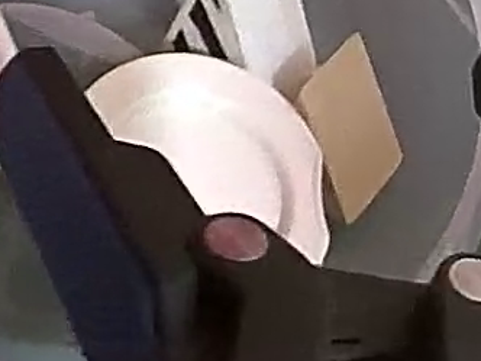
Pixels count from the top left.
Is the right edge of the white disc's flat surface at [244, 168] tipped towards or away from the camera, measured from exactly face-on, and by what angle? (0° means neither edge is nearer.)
Away by 26°
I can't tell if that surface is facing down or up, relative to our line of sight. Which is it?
Up
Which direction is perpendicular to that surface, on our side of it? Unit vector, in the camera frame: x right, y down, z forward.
[0.41, -0.35, -0.85]
